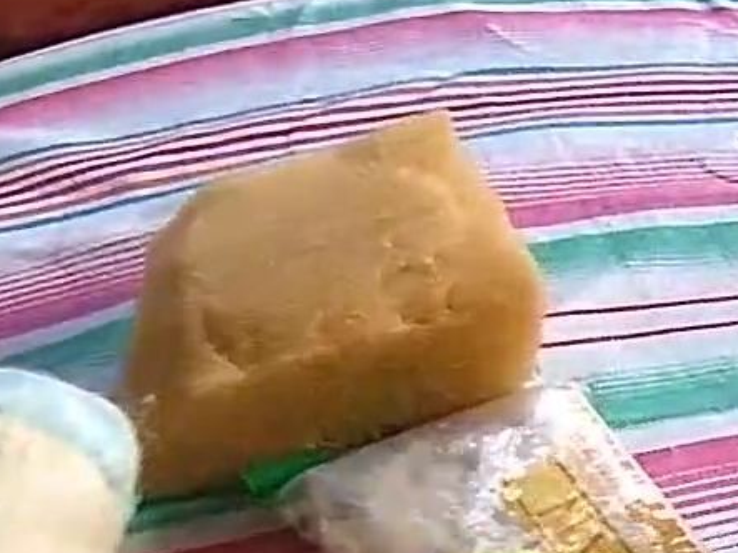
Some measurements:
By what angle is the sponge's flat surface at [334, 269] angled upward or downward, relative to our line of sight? Up by 43°.
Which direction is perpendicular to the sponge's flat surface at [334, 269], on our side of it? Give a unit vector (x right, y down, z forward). [-0.11, -0.67, -0.74]
